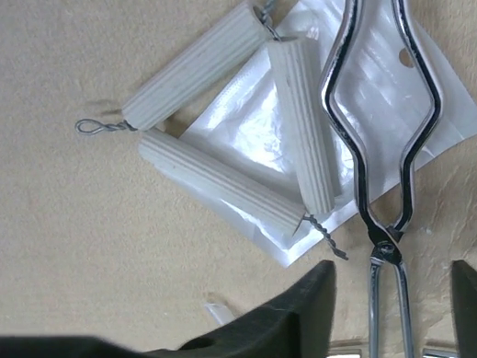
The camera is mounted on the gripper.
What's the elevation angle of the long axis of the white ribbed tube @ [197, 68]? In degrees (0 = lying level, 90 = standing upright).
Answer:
1 deg.
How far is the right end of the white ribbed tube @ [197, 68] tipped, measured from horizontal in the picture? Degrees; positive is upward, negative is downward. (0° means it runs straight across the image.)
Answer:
39
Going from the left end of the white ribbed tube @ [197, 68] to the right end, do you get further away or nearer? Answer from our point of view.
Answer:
Nearer.
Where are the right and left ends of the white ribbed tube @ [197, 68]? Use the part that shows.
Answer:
[263, 14] and [129, 123]
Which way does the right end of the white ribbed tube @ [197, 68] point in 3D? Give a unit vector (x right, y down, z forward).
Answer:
[0.67, -0.47, -0.57]
